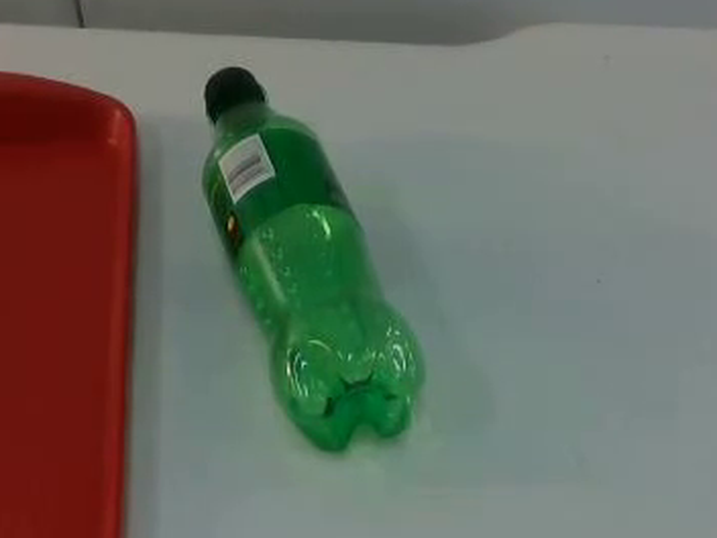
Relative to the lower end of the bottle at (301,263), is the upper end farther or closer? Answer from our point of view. Farther
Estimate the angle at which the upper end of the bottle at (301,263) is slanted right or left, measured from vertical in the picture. 24° left
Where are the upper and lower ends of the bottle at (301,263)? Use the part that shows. (216,72) and (380,441)
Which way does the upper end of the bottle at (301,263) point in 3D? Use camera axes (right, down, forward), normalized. (-0.33, -0.68, 0.65)
